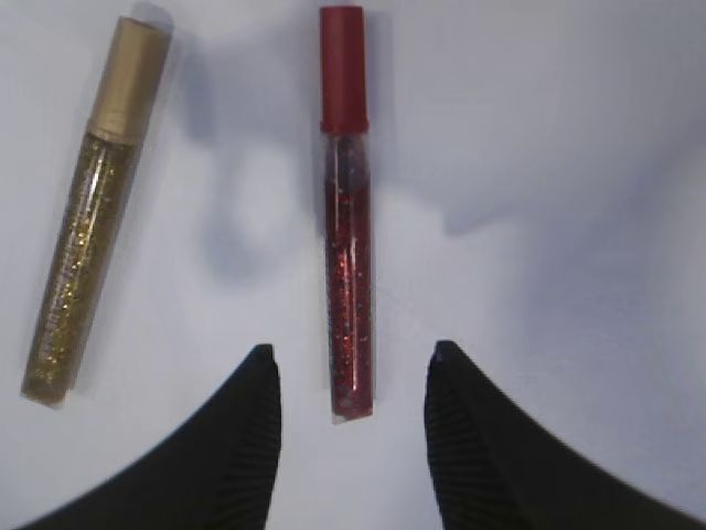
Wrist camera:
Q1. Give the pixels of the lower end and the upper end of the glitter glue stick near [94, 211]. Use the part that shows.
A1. [42, 405] and [143, 23]

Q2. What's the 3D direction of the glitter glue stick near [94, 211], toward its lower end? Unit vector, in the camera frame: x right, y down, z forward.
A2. [-0.38, 0.86, 0.33]

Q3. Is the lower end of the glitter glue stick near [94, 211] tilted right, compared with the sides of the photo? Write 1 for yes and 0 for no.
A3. 0

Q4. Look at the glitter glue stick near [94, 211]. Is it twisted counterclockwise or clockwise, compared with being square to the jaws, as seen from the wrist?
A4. clockwise

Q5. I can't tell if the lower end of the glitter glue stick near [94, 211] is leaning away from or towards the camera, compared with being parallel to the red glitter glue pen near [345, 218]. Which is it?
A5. away from the camera

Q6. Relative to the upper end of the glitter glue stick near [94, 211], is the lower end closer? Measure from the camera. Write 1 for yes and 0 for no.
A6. 0

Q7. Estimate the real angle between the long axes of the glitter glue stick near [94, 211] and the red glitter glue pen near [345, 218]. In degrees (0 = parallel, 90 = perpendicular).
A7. 23°

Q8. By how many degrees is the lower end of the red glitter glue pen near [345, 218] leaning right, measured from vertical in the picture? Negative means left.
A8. 1

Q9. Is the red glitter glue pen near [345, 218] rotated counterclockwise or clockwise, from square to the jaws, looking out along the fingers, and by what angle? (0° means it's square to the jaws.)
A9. counterclockwise by 1°

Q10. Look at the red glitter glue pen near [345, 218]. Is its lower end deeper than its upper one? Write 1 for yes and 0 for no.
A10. 1

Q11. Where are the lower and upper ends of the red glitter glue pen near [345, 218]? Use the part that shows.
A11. [350, 420] and [341, 6]

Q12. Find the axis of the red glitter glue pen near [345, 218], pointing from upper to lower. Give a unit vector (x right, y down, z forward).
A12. [0.02, 0.94, 0.34]

